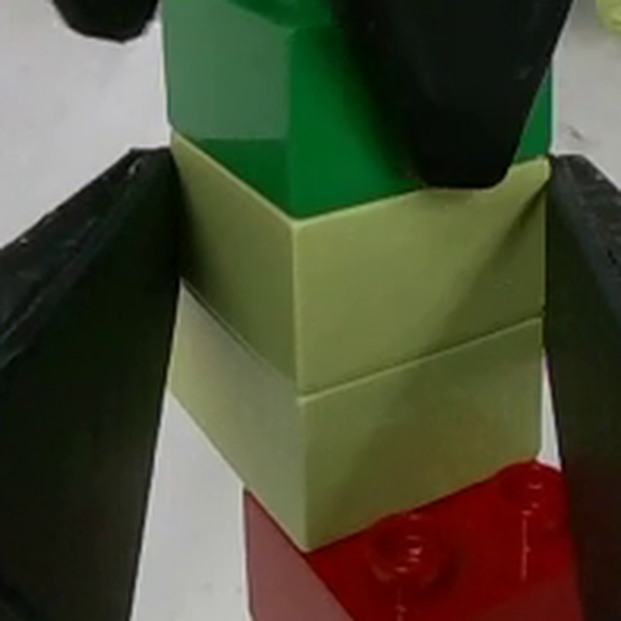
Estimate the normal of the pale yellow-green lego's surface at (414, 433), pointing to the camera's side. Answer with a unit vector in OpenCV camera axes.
[0.44, 0.41, -0.80]
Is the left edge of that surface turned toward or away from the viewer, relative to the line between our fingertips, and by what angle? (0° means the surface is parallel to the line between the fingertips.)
Toward by 30°
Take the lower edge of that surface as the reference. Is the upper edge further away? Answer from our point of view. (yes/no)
No
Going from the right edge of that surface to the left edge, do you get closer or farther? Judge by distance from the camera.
Closer
